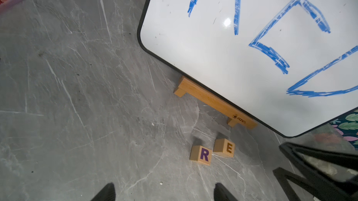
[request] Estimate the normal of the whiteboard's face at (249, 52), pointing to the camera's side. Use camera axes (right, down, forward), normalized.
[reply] x=-0.06, y=0.60, z=-0.80
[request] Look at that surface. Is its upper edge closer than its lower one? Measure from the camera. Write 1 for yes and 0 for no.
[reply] 1
